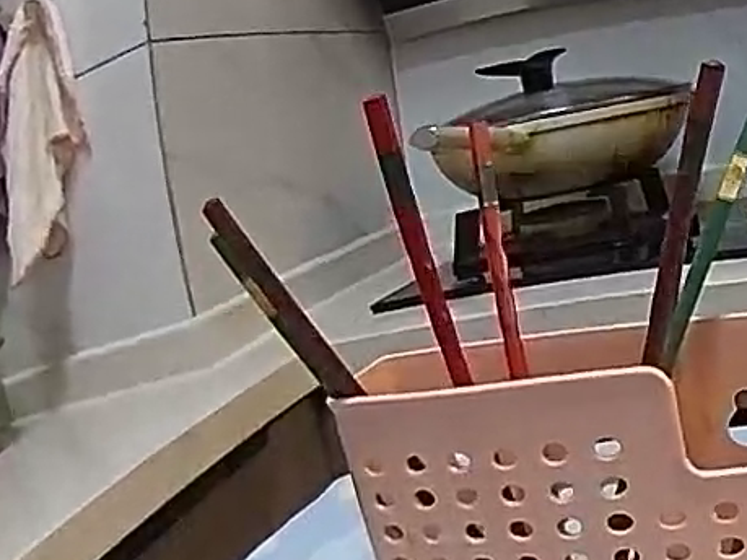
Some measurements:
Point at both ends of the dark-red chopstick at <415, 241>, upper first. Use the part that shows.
<372, 95> and <464, 386>
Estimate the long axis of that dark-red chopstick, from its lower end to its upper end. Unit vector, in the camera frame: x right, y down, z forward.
[-0.36, -0.92, -0.16]
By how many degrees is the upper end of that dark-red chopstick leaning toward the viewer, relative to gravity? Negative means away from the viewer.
2
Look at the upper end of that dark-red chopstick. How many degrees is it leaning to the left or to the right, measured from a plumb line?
8° left.
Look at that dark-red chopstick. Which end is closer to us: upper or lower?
Upper.
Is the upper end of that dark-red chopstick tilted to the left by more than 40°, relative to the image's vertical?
No.
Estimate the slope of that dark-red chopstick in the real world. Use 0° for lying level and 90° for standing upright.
82°.
